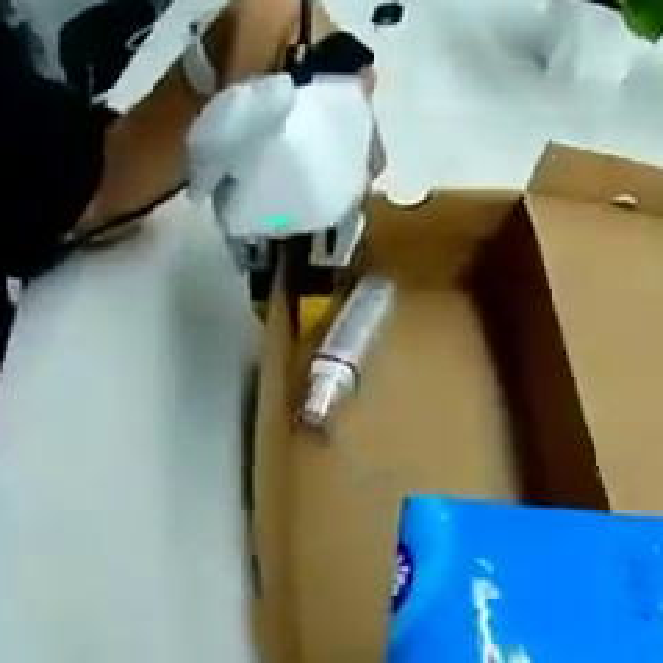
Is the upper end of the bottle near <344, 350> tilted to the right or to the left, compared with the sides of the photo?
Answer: right
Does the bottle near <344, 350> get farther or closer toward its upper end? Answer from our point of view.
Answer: farther
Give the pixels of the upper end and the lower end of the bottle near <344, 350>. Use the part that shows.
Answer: <381, 277> and <310, 426>
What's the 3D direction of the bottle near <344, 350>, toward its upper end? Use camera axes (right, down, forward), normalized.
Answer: (0.38, -0.76, 0.52)
